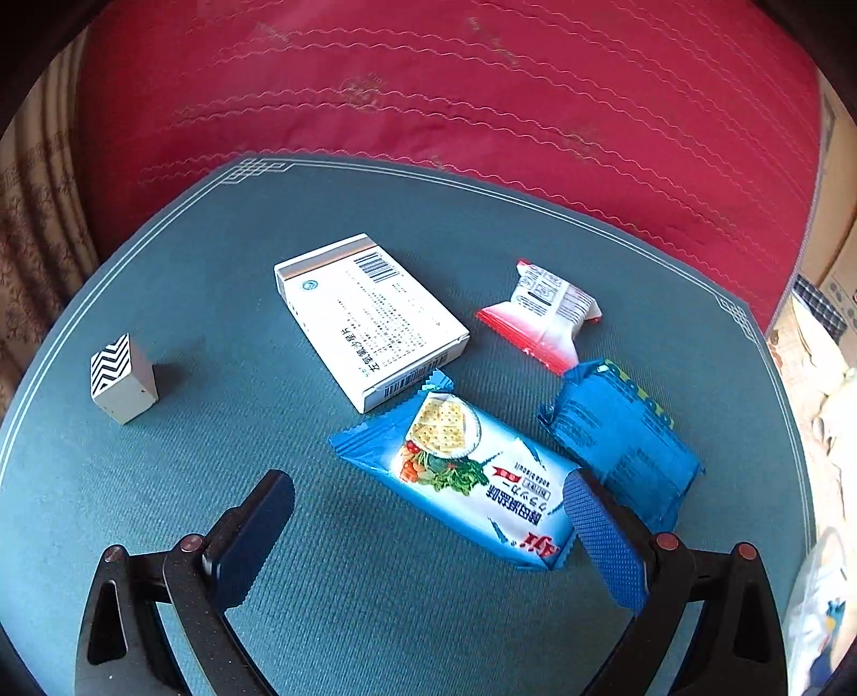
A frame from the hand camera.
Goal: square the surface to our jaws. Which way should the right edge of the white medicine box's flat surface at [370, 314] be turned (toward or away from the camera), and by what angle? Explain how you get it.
Normal (right, down, forward): x=0.14, y=-0.61, z=-0.78
Line between the fingertips: x=1.00, y=0.01, z=0.01
Result: turn it toward the camera by 8°
